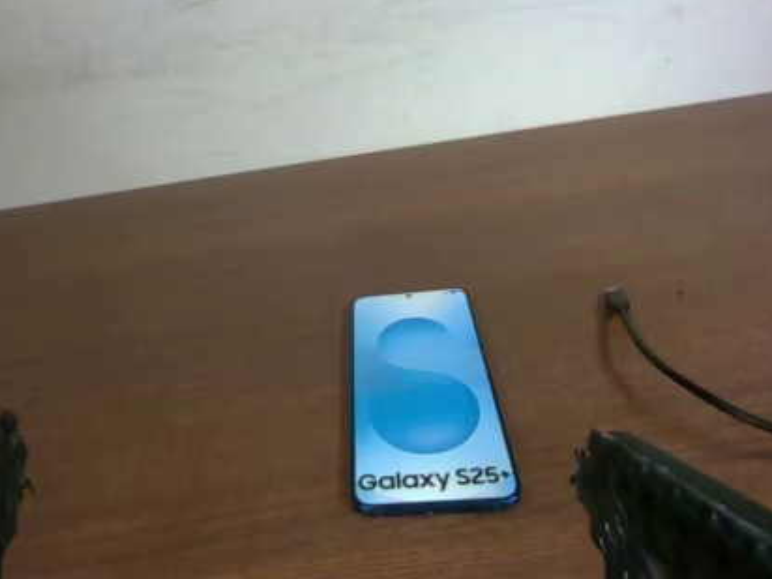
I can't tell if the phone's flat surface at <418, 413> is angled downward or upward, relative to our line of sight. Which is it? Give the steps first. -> Normal (right, down, forward): (-0.06, -0.82, -0.57)
Result: up
